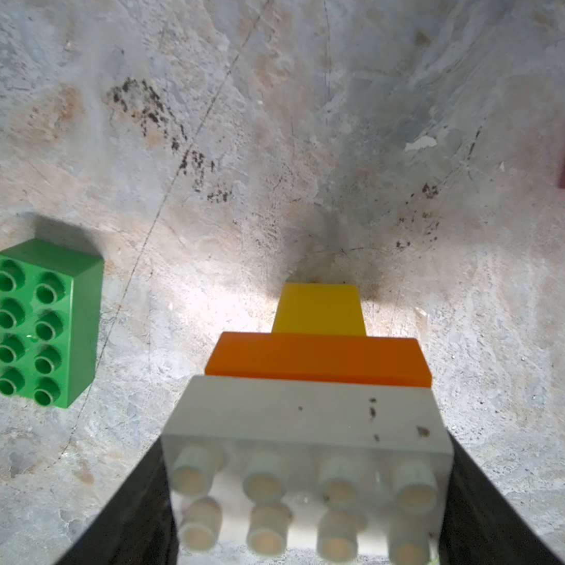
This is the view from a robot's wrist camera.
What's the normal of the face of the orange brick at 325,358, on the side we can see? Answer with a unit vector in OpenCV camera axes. x=-0.02, y=-0.90, z=-0.44
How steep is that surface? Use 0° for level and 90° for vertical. 88 deg.
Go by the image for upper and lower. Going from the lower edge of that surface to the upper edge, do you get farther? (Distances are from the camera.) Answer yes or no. Yes.
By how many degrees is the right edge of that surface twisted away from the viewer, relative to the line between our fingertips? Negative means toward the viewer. 0
